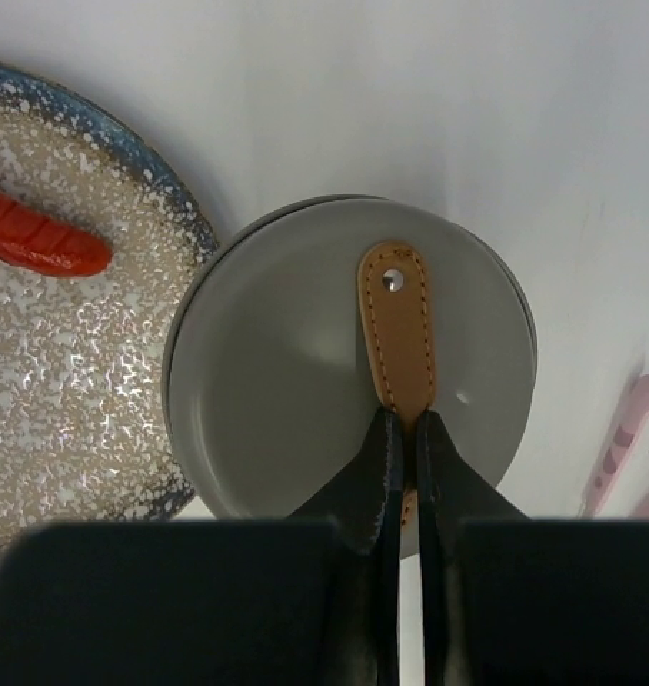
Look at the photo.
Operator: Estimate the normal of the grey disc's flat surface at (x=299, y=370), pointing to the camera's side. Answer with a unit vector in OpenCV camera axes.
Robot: x=0.10, y=0.11, z=-0.99
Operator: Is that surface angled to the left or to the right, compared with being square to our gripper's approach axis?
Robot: right
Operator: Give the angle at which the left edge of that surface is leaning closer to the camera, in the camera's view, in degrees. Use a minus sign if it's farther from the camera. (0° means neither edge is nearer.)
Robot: 3
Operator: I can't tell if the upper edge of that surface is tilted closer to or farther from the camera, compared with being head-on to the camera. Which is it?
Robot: closer
